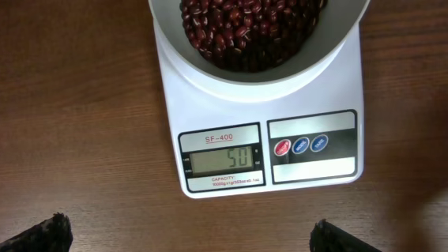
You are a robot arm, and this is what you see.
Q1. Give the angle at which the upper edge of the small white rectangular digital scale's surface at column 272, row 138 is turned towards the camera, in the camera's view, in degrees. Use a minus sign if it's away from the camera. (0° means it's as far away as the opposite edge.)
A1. 14

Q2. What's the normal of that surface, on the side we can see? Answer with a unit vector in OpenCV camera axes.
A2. (0.00, 0.18, -0.98)

